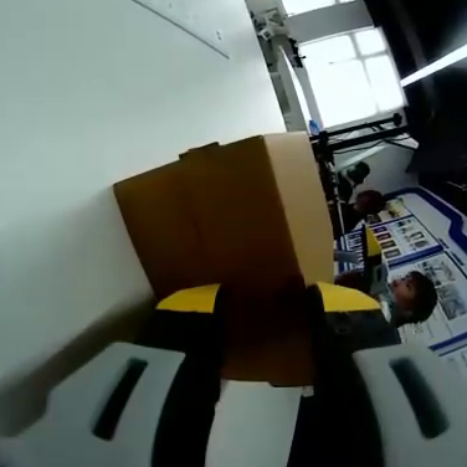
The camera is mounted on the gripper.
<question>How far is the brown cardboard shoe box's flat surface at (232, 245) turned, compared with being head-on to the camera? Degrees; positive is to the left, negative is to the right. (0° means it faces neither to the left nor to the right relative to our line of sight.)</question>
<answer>20</answer>
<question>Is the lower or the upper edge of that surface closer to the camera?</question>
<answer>Upper</answer>
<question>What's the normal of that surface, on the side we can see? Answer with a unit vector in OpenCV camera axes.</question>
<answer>x=-0.32, y=0.31, z=-0.90</answer>
